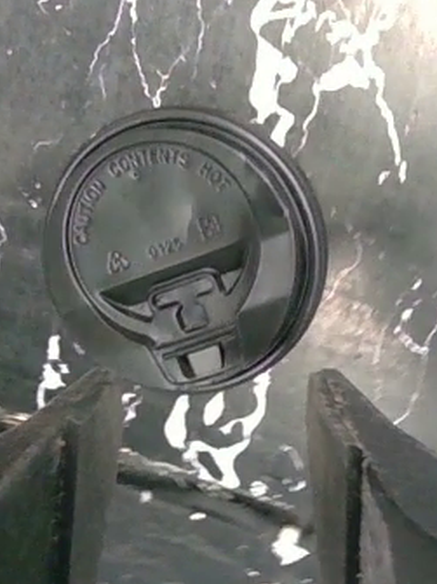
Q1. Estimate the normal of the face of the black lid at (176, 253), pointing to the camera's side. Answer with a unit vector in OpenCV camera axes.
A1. (-0.24, 0.17, -0.96)

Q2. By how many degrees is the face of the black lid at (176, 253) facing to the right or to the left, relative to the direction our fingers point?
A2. 16° to the left

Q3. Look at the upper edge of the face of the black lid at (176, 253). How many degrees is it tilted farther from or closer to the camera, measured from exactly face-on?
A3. 8° closer to the camera

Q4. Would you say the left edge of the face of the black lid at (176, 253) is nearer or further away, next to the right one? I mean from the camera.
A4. further away

